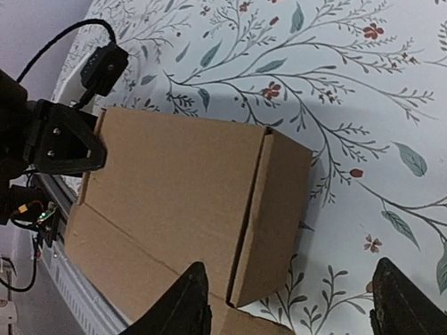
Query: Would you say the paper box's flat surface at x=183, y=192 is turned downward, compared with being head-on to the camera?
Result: no
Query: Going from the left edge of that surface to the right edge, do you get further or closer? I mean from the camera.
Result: closer
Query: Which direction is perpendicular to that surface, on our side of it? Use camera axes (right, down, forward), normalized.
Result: x=-0.61, y=-0.17, z=-0.77
